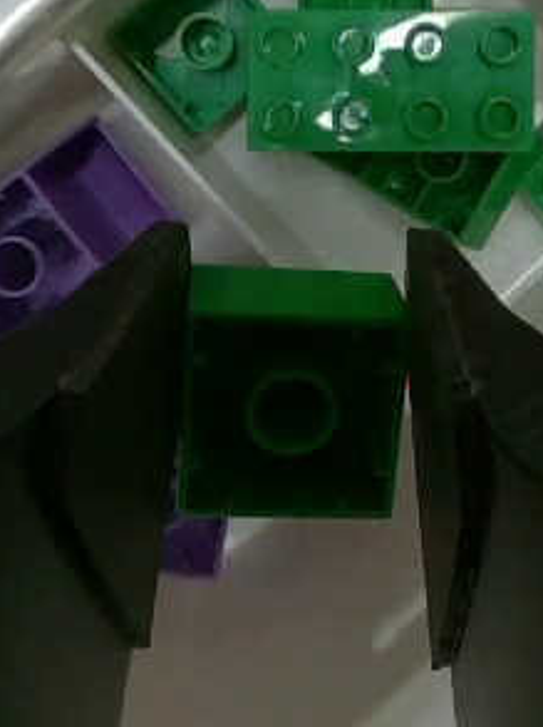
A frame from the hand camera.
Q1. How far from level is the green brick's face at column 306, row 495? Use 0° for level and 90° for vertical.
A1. 4°

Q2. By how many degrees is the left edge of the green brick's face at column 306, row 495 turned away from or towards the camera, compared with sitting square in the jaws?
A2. towards by 5°

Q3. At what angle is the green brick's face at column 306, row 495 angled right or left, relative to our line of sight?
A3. right by 3°

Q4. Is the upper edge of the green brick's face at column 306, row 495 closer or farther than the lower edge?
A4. closer

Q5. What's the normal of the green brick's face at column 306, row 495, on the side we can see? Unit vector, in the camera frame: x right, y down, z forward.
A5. x=0.01, y=0.35, z=-0.94

